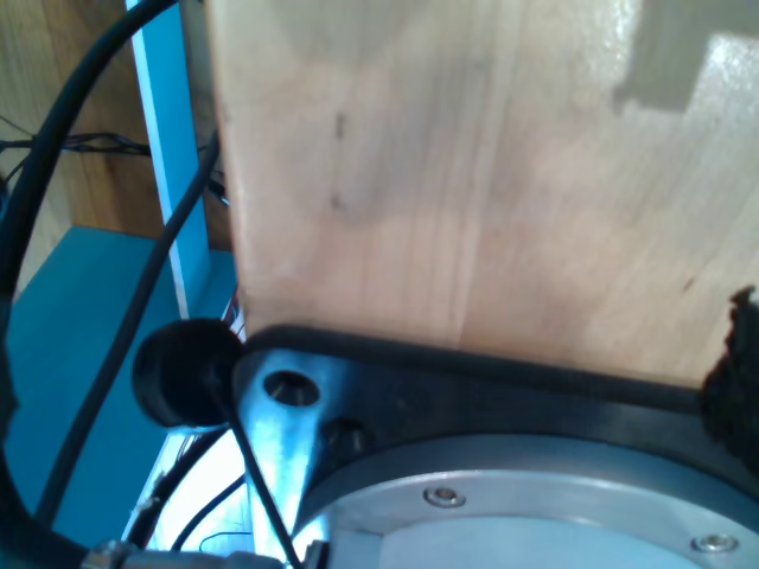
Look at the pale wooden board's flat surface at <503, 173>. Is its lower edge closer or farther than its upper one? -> farther
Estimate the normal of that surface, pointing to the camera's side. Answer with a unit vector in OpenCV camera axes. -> [-0.16, 0.67, -0.73]
